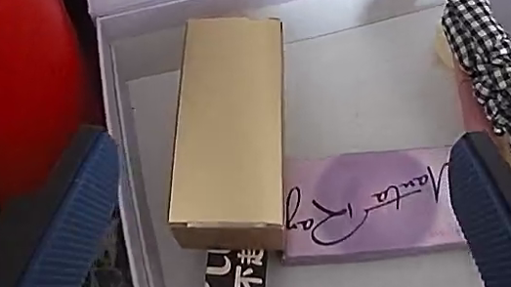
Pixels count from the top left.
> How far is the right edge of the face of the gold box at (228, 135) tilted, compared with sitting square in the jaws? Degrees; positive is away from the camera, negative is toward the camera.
0
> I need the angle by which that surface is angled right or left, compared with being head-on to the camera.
Left by 3 degrees.
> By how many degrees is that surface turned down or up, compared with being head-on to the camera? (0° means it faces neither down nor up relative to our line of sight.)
Up by 27 degrees.
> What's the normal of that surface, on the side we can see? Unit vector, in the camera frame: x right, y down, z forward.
[-0.01, -0.44, -0.90]
